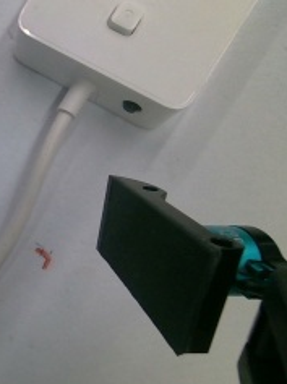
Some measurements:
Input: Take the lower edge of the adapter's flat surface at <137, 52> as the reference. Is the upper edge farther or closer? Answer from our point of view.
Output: farther
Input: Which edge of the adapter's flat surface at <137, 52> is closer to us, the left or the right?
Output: left
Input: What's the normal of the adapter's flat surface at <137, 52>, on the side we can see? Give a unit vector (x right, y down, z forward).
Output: [0.36, -0.10, -0.93]
